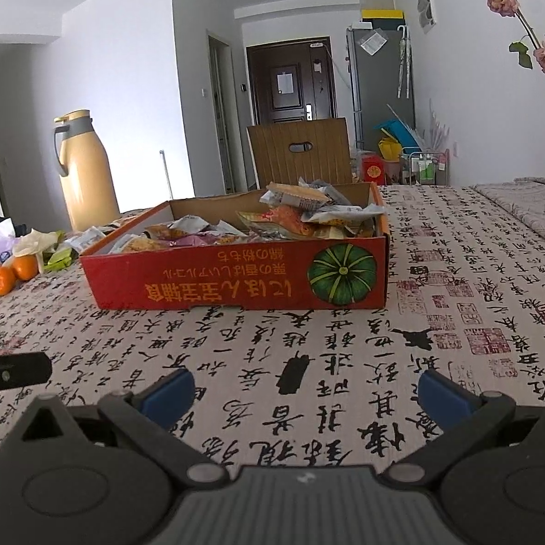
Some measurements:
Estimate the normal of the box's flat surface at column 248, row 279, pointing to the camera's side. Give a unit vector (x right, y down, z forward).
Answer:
x=-0.20, y=0.49, z=-0.85
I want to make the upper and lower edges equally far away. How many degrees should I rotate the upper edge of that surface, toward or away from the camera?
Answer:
Turn it 32° away from the camera.
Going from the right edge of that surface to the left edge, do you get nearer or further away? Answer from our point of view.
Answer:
Further away.
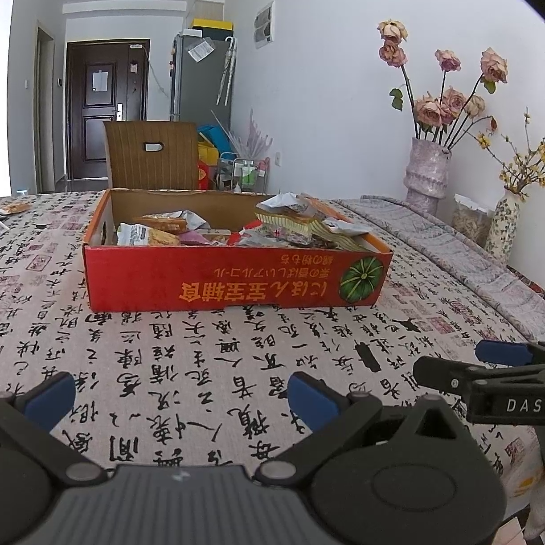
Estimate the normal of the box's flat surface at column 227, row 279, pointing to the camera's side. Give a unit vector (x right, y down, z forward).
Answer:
x=0.33, y=0.51, z=-0.80
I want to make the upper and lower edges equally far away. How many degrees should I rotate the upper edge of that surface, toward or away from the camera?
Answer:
Turn it 32° away from the camera.
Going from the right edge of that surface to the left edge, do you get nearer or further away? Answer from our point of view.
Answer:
Nearer.
